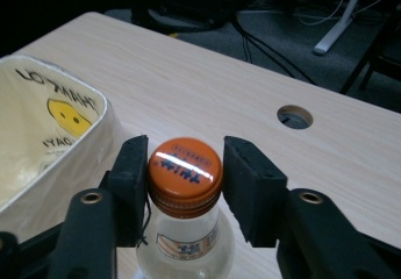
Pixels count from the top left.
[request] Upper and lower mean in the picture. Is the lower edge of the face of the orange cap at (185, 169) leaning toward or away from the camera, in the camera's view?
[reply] Toward the camera.
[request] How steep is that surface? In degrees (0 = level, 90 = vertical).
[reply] 4 degrees.
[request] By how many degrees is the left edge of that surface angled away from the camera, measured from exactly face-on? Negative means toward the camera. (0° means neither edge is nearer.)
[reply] -3
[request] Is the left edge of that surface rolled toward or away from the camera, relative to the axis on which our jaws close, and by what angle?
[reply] 2 degrees away from the camera.
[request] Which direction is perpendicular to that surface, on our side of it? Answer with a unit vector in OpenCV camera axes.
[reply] (0.09, -0.65, -0.75)
